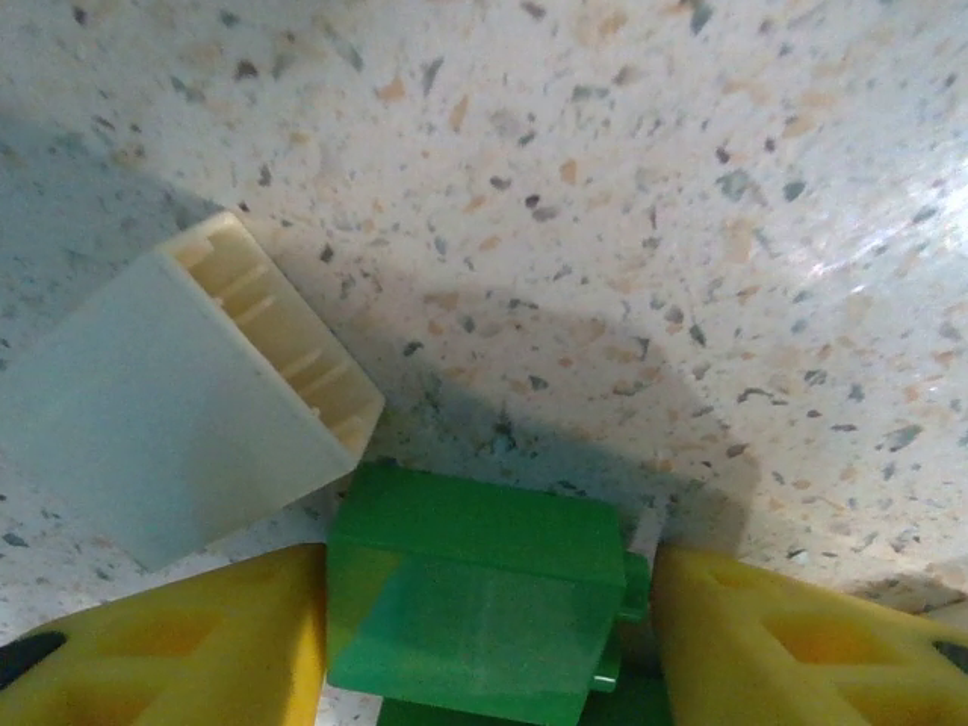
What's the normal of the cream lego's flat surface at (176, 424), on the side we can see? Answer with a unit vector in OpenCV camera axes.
(-0.10, 0.46, -0.88)
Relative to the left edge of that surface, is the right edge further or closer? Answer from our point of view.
Closer
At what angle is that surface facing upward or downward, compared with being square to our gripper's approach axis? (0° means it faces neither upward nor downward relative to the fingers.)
Downward by 1 degree
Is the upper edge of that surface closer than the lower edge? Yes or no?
Yes
